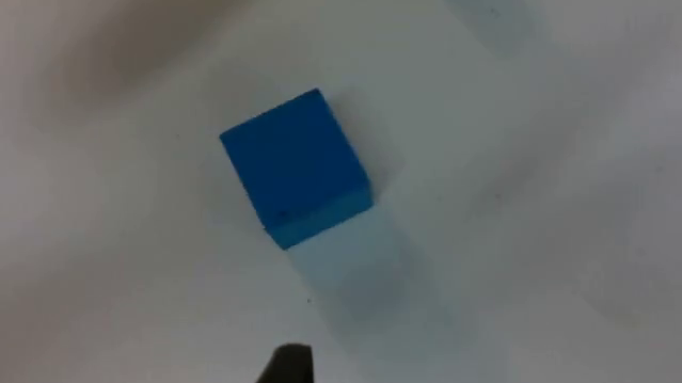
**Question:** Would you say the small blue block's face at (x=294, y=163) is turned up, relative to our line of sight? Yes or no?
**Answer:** Yes.

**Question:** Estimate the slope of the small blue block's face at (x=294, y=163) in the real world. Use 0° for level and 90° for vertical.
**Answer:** 8 degrees.

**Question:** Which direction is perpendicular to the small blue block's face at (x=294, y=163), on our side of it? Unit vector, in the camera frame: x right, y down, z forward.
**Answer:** (0.07, -0.21, -0.97)

